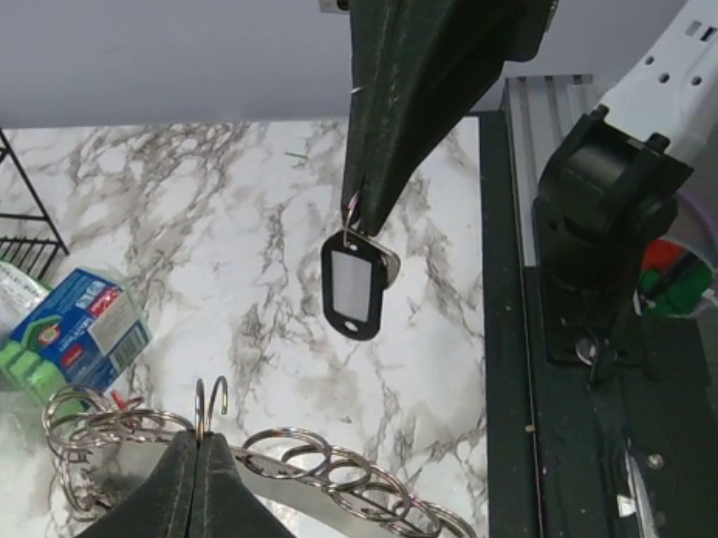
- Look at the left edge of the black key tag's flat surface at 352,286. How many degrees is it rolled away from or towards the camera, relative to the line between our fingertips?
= away by 27 degrees
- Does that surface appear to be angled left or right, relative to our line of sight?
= left
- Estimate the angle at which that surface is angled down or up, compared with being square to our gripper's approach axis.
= down by 7 degrees
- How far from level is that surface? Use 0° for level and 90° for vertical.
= 87 degrees
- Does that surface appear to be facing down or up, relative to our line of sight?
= down
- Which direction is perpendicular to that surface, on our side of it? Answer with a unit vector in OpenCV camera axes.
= x=-0.34, y=0.65, z=-0.68
